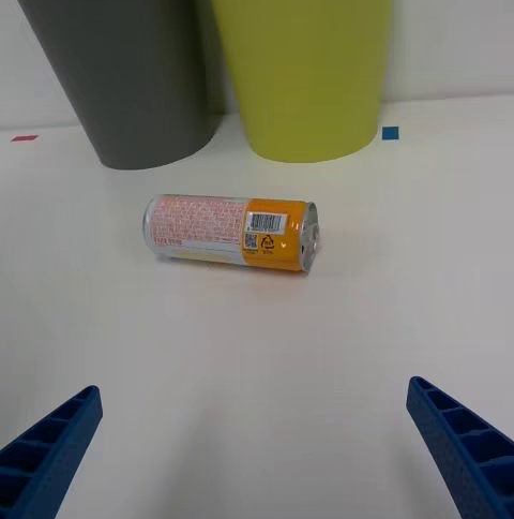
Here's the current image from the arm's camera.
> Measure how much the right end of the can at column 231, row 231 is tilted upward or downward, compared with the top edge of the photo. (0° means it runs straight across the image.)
Down by 5°
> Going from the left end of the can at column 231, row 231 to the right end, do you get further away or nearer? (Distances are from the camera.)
Nearer
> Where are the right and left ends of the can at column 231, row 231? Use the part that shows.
column 318, row 238 and column 143, row 224
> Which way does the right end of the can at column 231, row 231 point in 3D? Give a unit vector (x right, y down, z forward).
[0.94, 0.10, -0.33]
